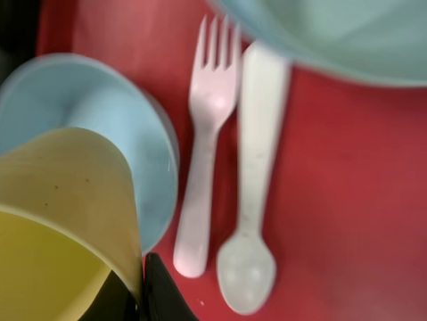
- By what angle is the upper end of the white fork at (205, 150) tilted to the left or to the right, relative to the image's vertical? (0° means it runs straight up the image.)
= 8° to the right
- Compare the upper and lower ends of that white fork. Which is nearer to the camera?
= the upper end
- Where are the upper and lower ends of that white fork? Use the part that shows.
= (224, 17) and (186, 276)
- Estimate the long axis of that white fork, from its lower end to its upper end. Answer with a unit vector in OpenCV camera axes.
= (0.15, -0.95, -0.28)
